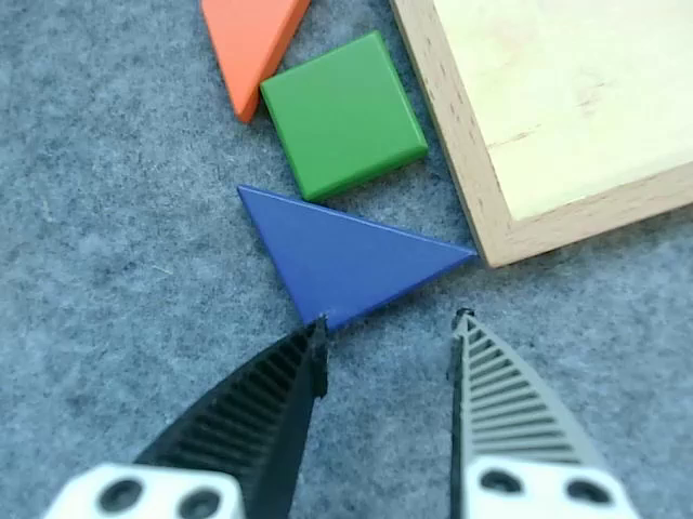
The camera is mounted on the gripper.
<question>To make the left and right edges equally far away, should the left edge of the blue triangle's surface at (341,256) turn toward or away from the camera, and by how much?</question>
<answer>turn it 7° toward the camera</answer>
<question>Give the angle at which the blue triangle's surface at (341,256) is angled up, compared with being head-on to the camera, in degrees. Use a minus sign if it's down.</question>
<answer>5</answer>
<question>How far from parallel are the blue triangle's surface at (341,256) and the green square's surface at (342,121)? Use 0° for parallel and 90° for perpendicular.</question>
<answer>1°</answer>
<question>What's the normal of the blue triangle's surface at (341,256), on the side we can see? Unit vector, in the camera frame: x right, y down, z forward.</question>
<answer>x=-0.10, y=-0.08, z=-0.99</answer>
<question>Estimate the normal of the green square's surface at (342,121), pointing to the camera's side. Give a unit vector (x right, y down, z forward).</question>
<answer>x=-0.10, y=-0.10, z=-0.99</answer>
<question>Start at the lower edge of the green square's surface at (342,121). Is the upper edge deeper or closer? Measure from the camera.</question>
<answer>deeper</answer>
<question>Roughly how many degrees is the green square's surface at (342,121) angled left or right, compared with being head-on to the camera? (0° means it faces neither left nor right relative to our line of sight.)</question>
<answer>6° left</answer>
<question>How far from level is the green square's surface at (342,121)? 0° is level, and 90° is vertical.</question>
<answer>2°</answer>
